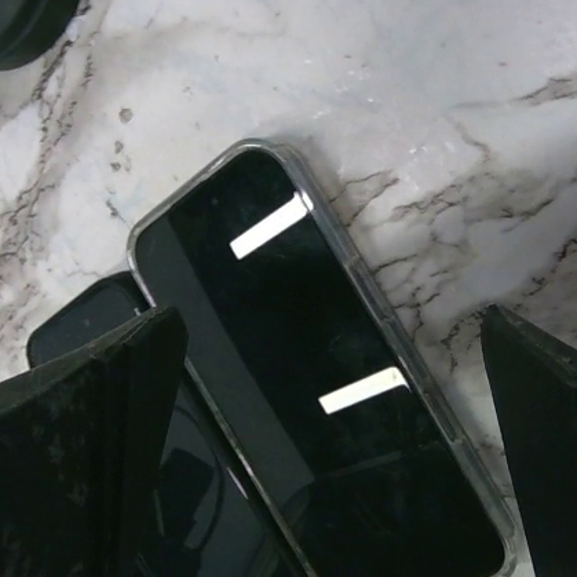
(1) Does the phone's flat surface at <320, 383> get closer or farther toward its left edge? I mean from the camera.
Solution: farther
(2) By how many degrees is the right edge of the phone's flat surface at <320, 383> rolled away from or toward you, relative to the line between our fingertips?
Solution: toward me by 21 degrees
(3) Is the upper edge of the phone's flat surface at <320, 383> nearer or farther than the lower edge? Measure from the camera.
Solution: nearer
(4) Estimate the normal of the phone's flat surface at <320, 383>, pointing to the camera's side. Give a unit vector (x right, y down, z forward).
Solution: (-0.47, 0.26, -0.84)
